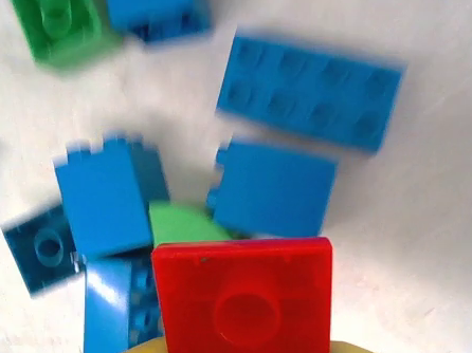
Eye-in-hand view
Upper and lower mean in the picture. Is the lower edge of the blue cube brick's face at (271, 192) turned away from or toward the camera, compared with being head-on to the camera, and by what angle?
away by 2 deg
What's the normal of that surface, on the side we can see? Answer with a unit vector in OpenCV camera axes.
(-0.18, 0.00, -0.98)
